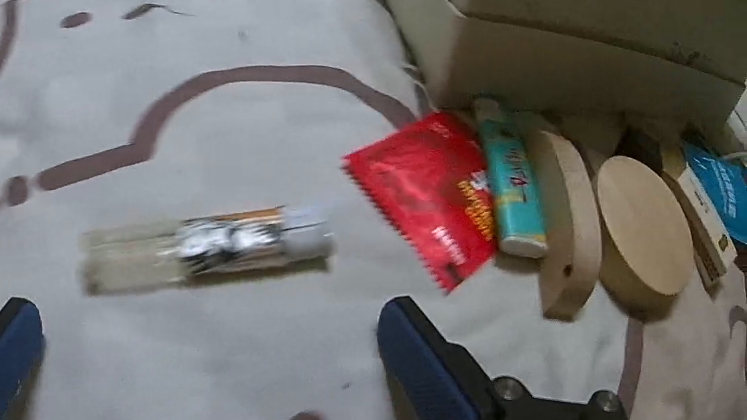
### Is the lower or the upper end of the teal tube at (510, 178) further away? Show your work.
Ends: upper (487, 96); lower (525, 262)
Axis, lower to upper (right, down, forward): x=0.04, y=-0.80, z=0.60
Result: Upper

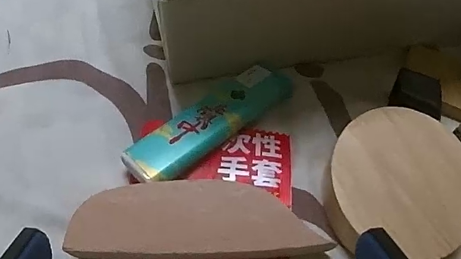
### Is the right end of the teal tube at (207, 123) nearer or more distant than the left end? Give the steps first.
Ends: right (282, 69); left (132, 177)
Axis, left to right (right, down, forward): x=0.69, y=-0.53, z=0.49
Result: More distant

